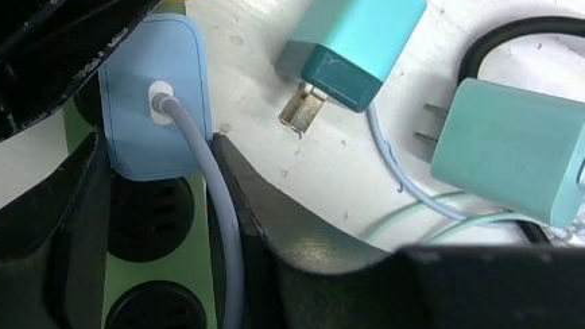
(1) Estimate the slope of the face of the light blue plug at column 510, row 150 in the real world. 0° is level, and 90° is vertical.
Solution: 58 degrees
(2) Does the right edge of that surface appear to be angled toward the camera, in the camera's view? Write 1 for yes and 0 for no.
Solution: 1
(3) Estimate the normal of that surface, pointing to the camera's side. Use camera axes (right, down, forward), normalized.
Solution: [-0.59, -0.13, -0.80]
